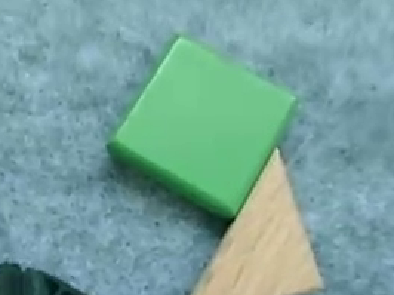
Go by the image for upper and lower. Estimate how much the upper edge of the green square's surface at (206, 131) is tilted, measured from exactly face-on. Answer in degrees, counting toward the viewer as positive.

-17

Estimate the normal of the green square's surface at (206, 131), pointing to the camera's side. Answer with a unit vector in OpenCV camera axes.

(0.14, -0.27, -0.95)

